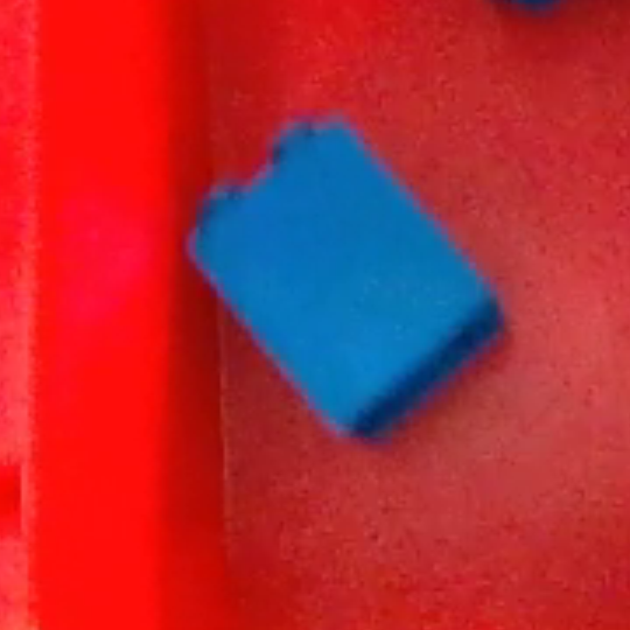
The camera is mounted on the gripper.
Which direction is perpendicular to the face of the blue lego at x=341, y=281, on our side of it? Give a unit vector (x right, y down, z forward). x=-0.20, y=-0.19, z=-0.96
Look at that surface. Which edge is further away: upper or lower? the upper edge
